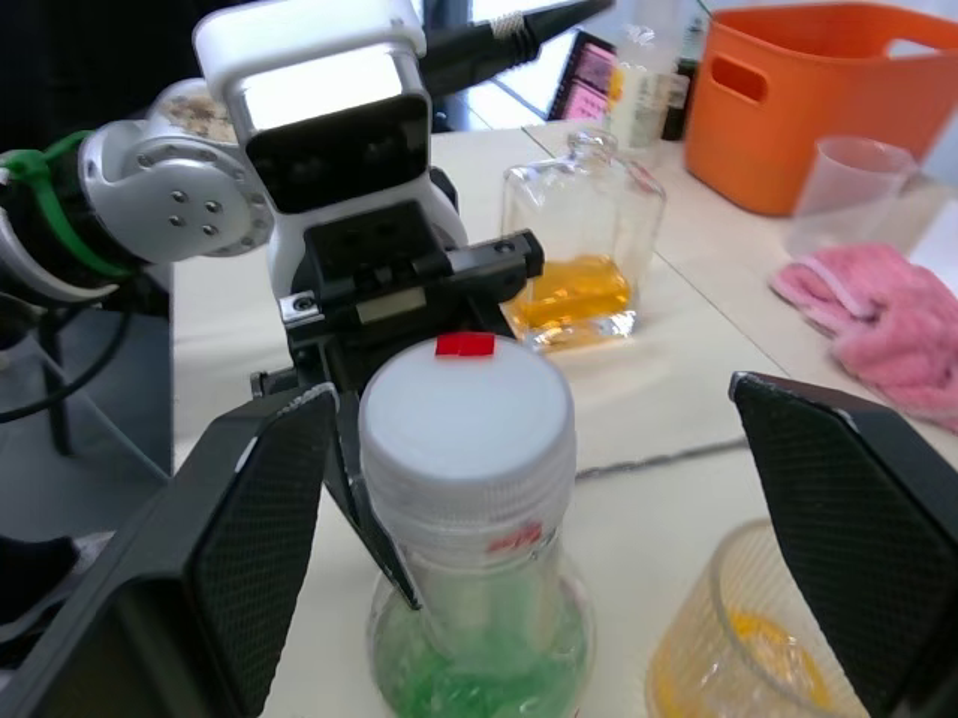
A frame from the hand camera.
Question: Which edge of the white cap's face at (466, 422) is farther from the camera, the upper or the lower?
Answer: The upper edge.

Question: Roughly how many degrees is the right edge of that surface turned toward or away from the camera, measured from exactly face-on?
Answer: 5 degrees toward the camera.

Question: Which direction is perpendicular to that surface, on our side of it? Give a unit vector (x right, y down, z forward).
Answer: [-0.05, -0.72, -0.69]

